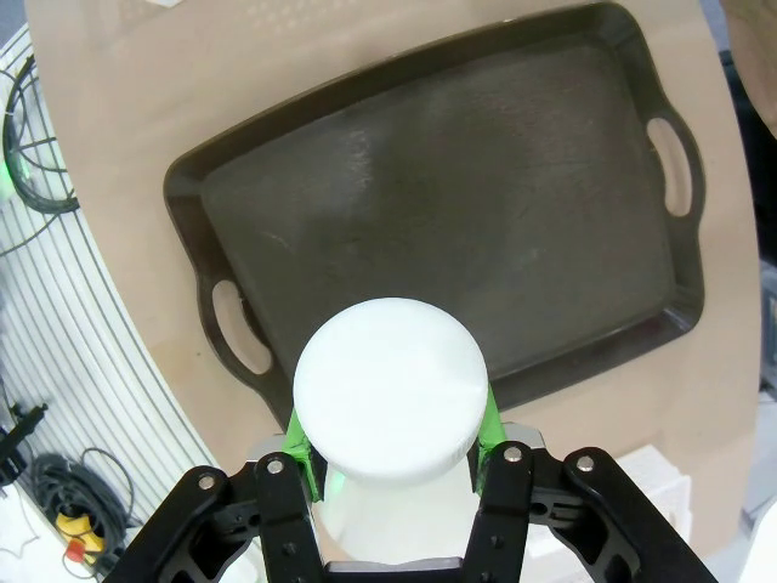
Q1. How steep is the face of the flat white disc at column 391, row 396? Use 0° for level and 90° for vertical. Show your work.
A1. Normal (right, down, forward): x=-0.07, y=-0.50, z=-0.86
Up: x=-0.02, y=0.30, z=-0.95
Result: 48 deg

